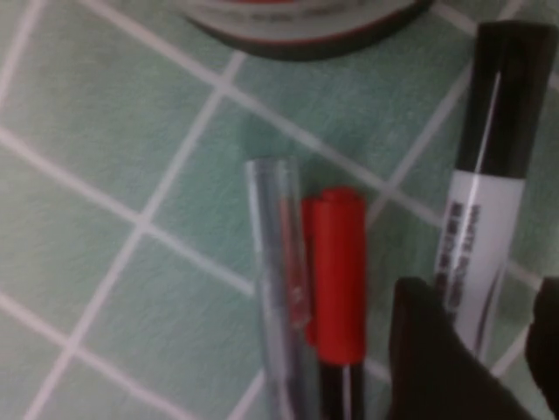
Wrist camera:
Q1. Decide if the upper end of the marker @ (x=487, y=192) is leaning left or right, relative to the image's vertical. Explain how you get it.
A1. Ends: upper (x=522, y=21); lower (x=454, y=352)
Result: right

